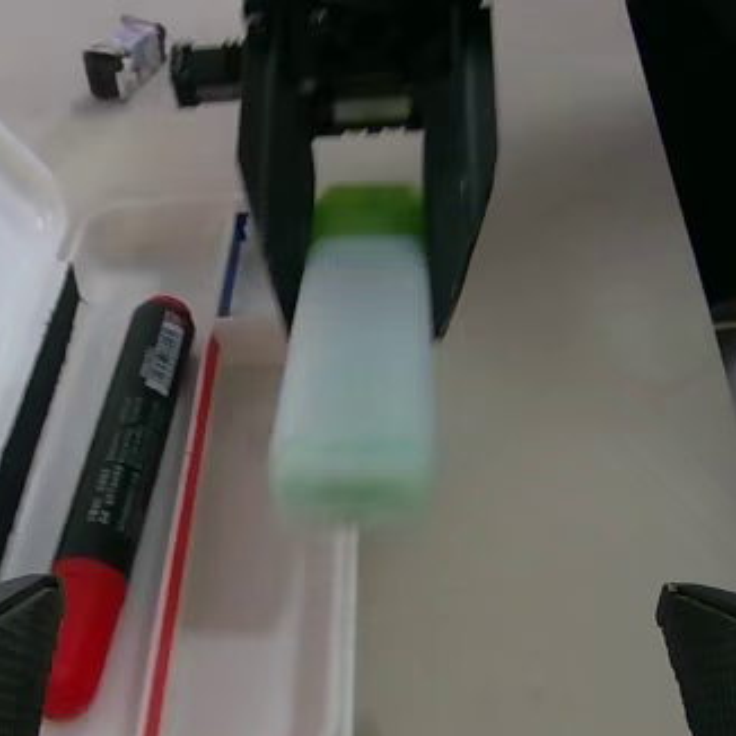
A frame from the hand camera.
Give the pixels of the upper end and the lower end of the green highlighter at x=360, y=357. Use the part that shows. x=372, y=181 and x=349, y=521
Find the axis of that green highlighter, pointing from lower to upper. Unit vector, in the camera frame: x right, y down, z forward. (0.04, -0.69, 0.72)
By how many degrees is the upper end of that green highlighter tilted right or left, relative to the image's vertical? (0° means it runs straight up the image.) Right by 4°.
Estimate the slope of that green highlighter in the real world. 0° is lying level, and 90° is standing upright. 2°.
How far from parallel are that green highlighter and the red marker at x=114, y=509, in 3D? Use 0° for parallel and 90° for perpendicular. 2°.
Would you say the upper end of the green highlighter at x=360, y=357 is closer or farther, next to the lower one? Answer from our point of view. Farther.
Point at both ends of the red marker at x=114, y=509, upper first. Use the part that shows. x=162, y=295 and x=66, y=724
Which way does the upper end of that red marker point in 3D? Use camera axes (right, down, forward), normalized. (0.02, -0.70, 0.71)
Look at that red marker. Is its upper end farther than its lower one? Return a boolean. True
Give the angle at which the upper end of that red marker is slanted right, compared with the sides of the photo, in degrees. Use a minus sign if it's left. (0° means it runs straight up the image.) 13
